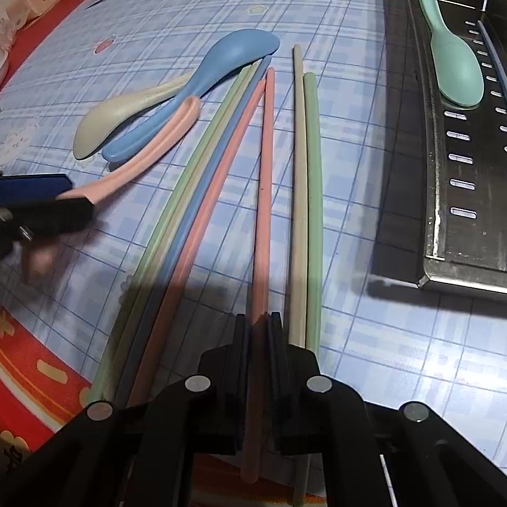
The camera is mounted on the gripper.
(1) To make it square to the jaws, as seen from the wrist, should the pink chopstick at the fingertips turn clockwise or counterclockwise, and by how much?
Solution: turn it 3 degrees CCW
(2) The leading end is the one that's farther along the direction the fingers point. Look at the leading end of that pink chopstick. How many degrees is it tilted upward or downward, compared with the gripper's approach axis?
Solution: 55 degrees up
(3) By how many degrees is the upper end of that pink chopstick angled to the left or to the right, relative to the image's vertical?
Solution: 3 degrees right
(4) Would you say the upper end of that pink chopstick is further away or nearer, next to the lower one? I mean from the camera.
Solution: further away
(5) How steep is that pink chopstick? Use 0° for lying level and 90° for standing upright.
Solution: 0 degrees
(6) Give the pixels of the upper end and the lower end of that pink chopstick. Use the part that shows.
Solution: (269, 67) and (250, 483)
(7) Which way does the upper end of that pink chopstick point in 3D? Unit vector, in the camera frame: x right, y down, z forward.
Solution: (0.05, -0.95, 0.32)
